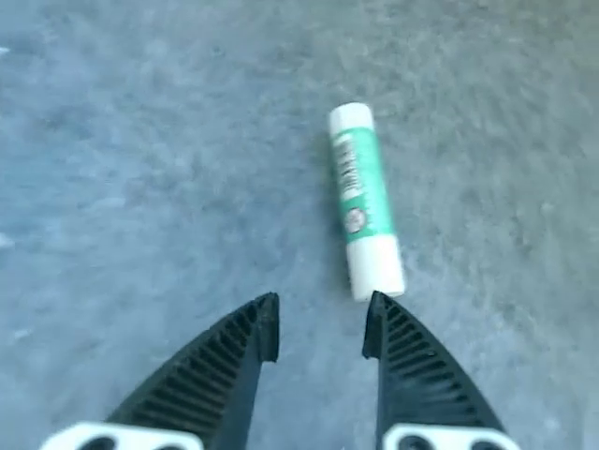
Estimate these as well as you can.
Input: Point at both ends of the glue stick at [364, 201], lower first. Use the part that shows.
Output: [381, 298] and [347, 103]
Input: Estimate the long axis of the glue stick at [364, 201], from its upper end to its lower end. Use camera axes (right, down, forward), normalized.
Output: (0.10, 0.93, -0.36)
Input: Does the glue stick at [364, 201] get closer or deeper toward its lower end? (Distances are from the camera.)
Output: closer
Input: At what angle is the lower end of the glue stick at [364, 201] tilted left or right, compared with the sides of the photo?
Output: 10° right
